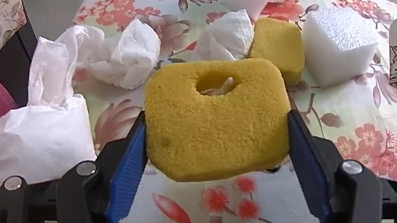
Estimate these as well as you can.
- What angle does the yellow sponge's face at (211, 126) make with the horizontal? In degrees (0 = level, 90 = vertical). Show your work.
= Normal (right, down, forward): [-0.02, -0.34, -0.94]
Up: [0.05, -0.52, -0.85]
Result: 12 deg
